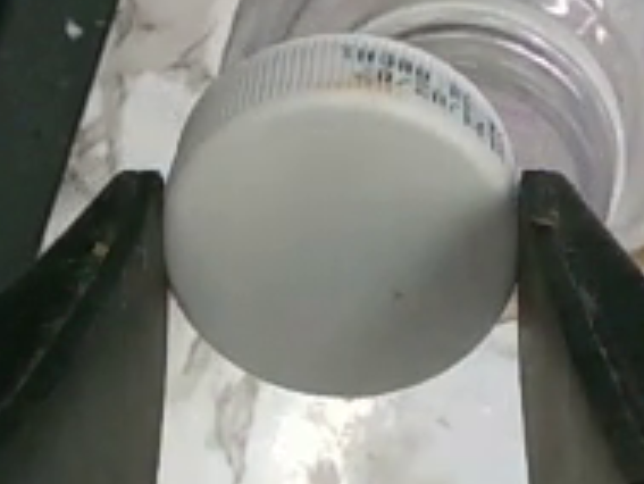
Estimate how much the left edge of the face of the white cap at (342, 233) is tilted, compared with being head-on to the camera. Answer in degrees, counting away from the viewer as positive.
3
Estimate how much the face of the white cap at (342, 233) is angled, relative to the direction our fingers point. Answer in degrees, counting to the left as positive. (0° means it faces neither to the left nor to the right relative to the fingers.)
1
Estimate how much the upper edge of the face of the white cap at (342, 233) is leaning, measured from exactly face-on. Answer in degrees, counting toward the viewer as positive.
33
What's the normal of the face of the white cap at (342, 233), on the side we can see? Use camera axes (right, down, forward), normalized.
(-0.06, 0.54, -0.84)
